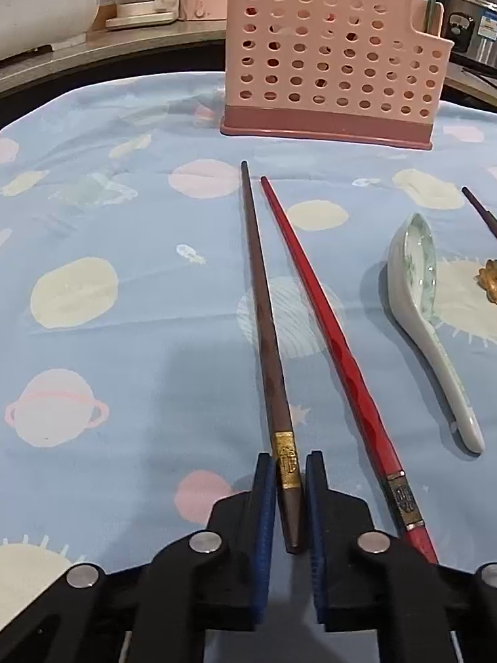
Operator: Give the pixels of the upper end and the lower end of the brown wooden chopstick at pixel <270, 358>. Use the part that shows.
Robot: <243, 162> and <300, 553>
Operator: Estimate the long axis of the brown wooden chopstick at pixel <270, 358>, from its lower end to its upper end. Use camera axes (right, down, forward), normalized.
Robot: [-0.08, -0.75, 0.66]
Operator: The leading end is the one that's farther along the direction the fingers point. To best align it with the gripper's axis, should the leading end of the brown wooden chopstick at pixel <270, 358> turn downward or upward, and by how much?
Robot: turn it down by 37 deg
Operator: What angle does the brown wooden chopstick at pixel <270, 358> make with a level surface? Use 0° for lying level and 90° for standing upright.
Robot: 1 deg
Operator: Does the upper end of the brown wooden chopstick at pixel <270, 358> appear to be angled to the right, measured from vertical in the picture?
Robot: no
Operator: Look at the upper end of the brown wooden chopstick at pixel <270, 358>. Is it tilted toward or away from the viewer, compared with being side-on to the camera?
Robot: away
